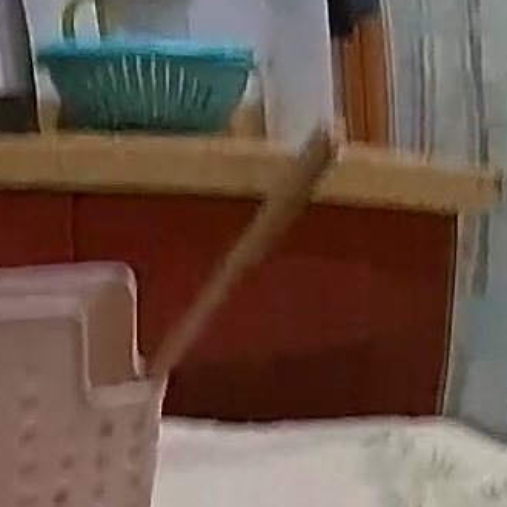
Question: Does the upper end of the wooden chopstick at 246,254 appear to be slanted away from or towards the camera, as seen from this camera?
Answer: towards

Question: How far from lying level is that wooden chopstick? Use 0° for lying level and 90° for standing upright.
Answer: 53 deg

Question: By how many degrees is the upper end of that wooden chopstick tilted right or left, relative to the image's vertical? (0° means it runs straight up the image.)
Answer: right by 38 deg

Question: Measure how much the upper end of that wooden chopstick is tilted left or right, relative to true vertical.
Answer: right by 37 deg

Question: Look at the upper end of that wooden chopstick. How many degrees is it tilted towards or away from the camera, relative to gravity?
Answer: towards by 2 deg

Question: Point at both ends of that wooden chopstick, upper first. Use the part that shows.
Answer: 337,131 and 149,375

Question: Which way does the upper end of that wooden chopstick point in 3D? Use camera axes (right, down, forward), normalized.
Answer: [0.64, -0.76, -0.13]

